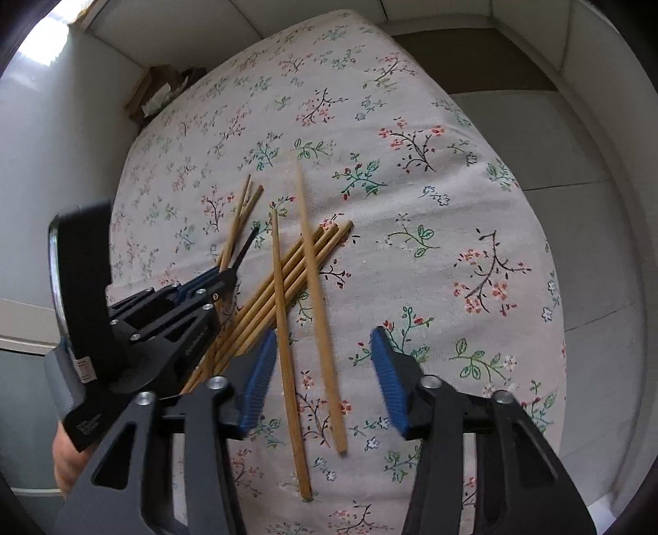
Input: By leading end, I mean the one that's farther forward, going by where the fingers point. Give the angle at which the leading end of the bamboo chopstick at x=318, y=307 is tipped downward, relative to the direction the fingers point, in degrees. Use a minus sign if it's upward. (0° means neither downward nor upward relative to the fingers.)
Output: -59
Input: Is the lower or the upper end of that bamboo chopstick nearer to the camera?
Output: The lower end.
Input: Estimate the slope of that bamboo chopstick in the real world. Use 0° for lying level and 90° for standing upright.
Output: 1°.
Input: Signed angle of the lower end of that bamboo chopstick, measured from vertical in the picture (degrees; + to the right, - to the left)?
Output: 9
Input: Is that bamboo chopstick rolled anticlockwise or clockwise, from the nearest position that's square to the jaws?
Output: Anticlockwise.
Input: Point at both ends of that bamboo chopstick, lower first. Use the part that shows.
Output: x=343, y=453 and x=296, y=158
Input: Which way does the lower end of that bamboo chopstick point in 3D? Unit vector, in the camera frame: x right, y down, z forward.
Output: (0.17, 0.94, -0.29)
